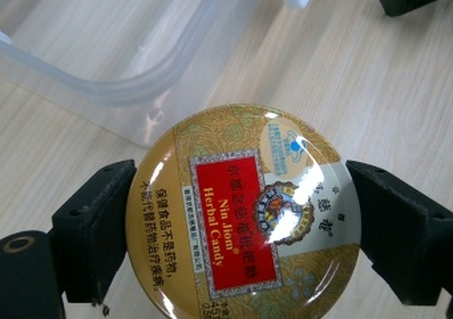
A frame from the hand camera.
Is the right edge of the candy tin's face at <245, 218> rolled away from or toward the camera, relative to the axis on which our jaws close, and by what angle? 1 deg away
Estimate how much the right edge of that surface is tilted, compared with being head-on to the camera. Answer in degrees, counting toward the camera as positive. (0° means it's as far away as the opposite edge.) -7
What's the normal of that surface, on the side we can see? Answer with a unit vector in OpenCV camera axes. x=0.07, y=-0.13, z=-0.99
